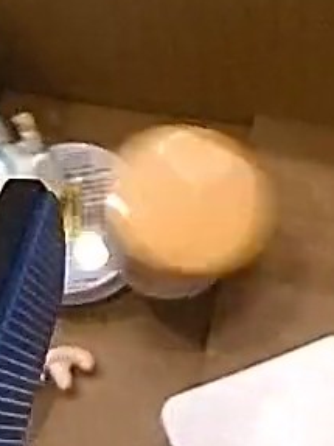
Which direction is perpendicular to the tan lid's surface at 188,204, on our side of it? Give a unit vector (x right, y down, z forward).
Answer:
[0.10, -0.21, -0.97]
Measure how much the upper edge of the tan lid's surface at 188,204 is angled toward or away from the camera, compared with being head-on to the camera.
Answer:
Away by 13 degrees.
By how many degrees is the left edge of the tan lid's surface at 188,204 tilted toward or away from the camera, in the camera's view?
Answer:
Toward by 7 degrees.
